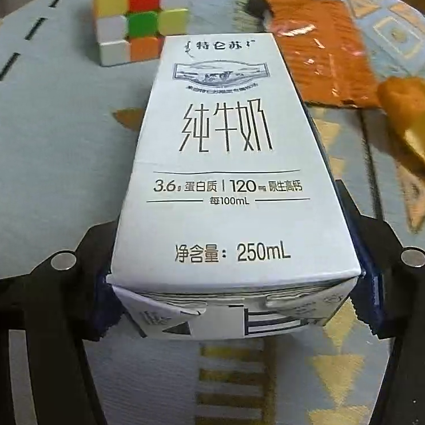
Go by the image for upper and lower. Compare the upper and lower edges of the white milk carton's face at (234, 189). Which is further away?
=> Upper.
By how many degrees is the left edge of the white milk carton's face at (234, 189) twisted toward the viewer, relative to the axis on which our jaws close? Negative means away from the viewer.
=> 0
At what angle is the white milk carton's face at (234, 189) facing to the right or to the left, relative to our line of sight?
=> 0°.
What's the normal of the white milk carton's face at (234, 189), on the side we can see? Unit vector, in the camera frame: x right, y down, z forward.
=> x=-0.04, y=-0.59, z=-0.81
